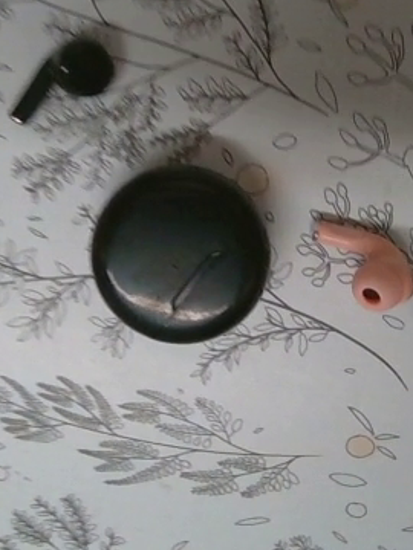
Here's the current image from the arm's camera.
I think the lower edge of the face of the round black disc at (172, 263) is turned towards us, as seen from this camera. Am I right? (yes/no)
No

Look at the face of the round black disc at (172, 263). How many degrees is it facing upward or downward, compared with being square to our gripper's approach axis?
Upward by 18°

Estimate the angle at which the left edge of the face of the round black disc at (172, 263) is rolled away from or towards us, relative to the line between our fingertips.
Away from us by 4°

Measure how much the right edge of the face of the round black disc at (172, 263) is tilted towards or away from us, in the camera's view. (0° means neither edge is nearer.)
Towards us by 5°

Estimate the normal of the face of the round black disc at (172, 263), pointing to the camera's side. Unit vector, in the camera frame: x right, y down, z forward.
(-0.03, 0.22, -0.98)

